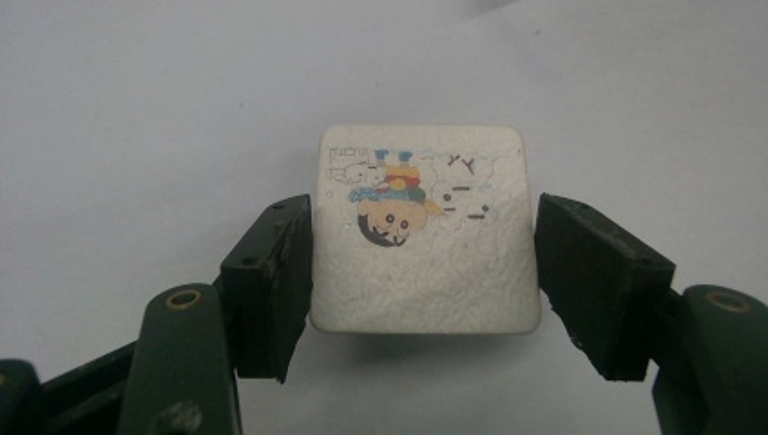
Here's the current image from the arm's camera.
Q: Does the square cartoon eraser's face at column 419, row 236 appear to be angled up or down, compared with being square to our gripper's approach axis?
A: up
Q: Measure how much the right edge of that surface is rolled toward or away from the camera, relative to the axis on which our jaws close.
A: 0 degrees
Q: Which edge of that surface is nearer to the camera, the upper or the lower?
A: the lower edge
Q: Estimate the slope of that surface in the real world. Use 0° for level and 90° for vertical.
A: 6 degrees
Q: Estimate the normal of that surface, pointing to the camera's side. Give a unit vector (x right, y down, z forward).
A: [0.00, -0.30, -0.95]
